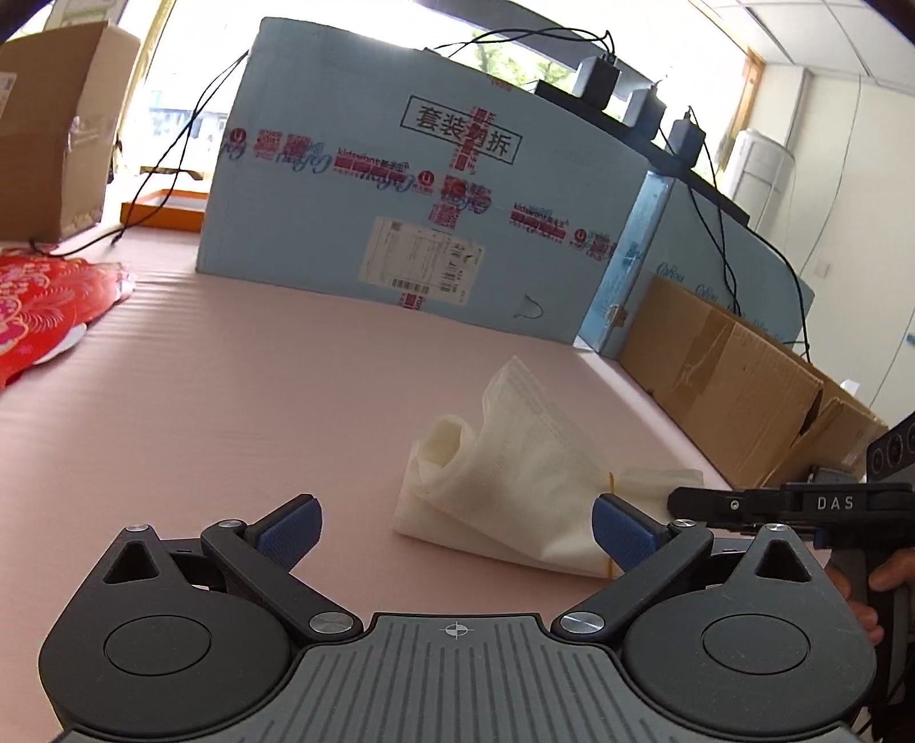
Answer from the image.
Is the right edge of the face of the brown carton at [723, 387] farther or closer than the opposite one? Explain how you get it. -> Normal (right, down, forward): x=-0.95, y=-0.17, z=-0.25
Result: Closer.
